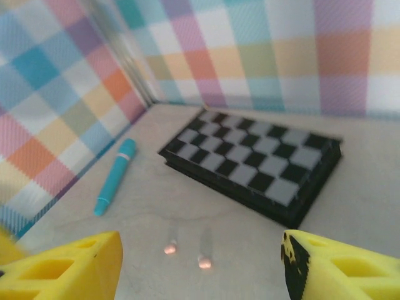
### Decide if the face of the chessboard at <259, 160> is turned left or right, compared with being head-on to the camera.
left

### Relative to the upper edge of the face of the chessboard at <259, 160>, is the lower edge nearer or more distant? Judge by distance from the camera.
nearer

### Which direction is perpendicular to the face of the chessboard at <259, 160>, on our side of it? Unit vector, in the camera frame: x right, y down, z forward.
(-0.37, -0.69, -0.63)

